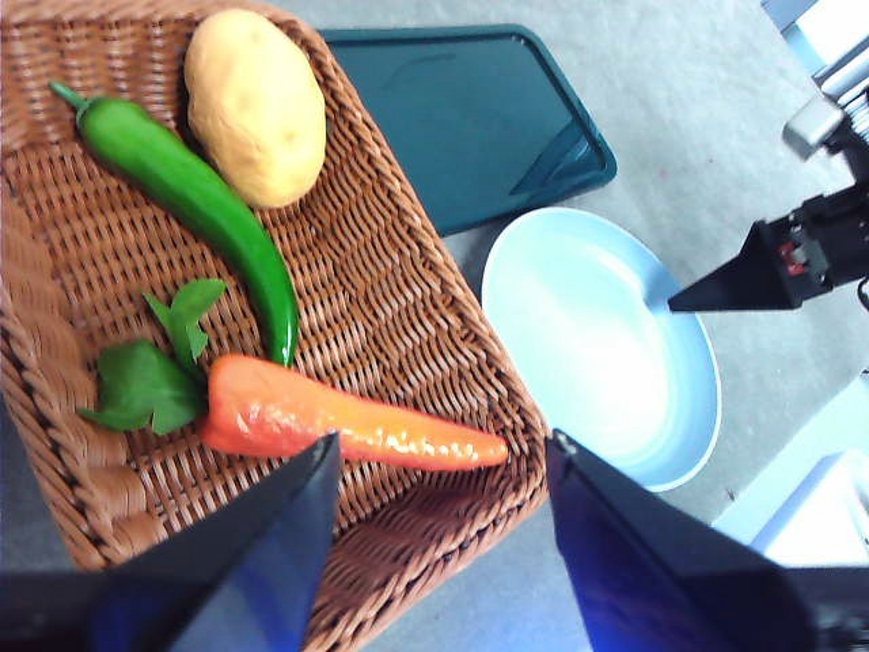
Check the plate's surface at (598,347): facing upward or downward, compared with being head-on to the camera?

Up.

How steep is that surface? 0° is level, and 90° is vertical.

1°.

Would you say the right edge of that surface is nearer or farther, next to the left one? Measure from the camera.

Farther.

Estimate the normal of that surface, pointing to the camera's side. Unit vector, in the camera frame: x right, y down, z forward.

(0.46, -0.40, -0.79)

